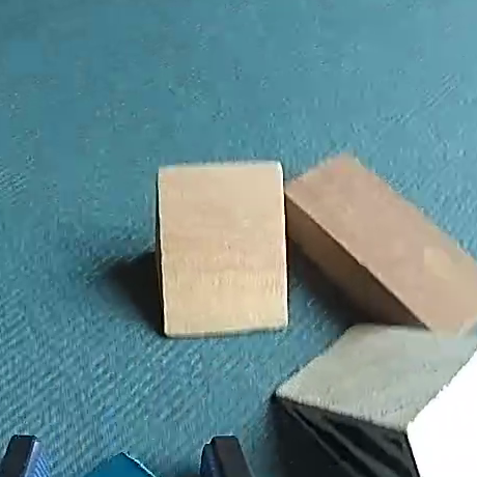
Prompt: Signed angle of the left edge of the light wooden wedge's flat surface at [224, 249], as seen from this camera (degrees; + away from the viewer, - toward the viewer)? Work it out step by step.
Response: Normal (right, down, forward): x=0.17, y=0.05, z=-0.98
Result: -9

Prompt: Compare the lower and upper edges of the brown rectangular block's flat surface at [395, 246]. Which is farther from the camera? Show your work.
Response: Normal (right, down, forward): x=0.08, y=-0.64, z=-0.77
Result: The upper edge

